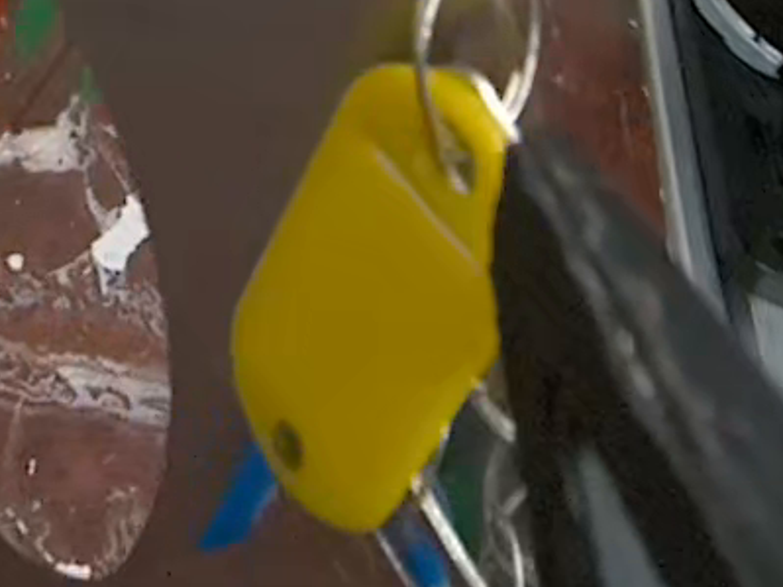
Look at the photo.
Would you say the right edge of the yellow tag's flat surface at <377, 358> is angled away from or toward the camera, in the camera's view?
Toward
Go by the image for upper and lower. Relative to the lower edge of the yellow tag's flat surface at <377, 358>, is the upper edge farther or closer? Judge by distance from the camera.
Closer
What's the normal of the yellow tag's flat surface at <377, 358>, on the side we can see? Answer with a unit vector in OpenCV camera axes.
[-0.36, 0.48, -0.80]
